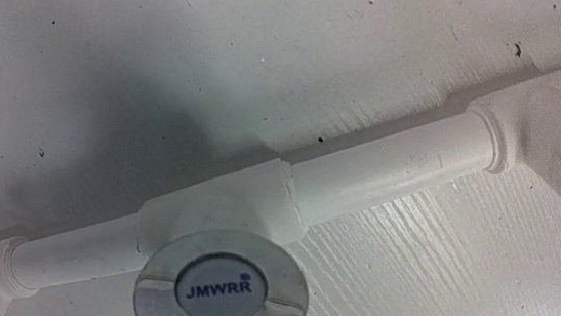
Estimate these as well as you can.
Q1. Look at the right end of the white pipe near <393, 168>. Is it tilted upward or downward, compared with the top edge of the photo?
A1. Upward

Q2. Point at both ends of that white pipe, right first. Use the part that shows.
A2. <491, 133> and <296, 200>

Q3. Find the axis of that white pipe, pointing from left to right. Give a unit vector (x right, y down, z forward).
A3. [0.95, -0.31, -0.07]

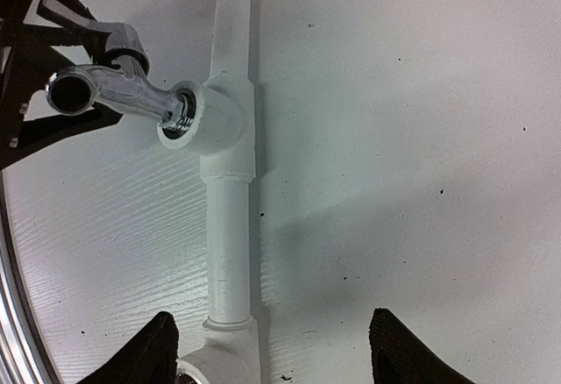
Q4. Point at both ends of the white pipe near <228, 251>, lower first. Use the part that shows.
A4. <230, 323> and <229, 178>

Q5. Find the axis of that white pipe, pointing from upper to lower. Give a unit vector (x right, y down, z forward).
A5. [0.01, 0.99, -0.11]

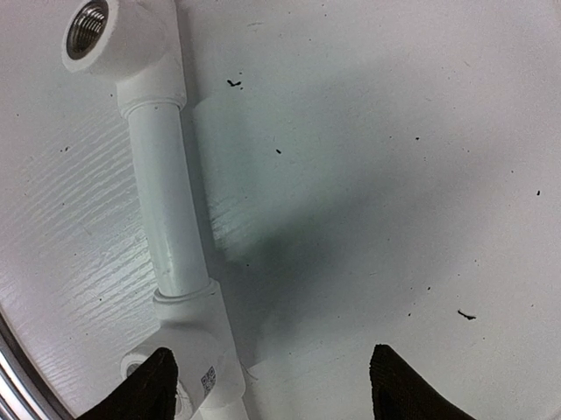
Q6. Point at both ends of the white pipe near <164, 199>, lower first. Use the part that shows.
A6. <187, 294> and <149, 103>

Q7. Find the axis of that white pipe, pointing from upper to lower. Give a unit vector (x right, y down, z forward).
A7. [0.20, 0.98, 0.07]

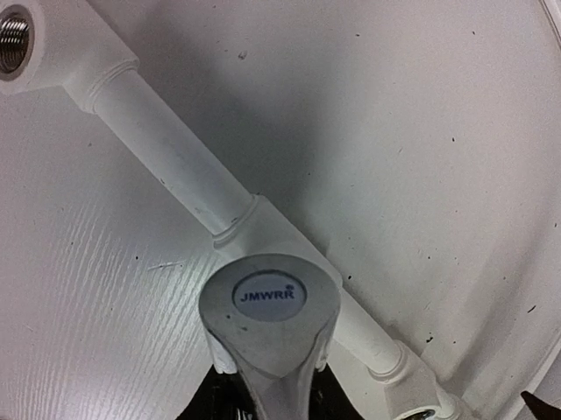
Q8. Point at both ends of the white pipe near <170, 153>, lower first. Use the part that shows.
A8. <236, 221> and <106, 82>

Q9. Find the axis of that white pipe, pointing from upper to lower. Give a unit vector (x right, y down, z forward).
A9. [0.64, 0.70, 0.33]

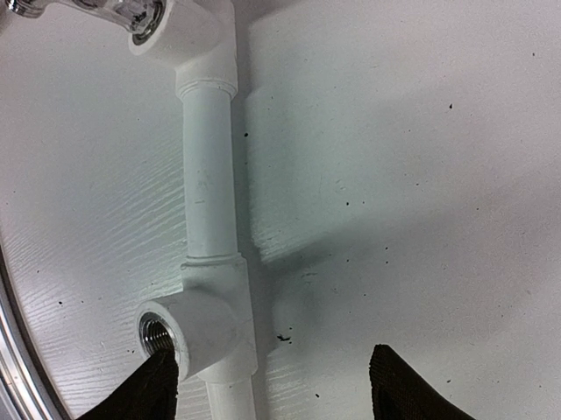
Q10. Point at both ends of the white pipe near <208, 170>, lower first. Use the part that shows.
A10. <214, 257> and <205, 83>

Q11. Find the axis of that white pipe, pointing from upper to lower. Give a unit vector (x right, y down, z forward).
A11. [0.08, 1.00, -0.05]

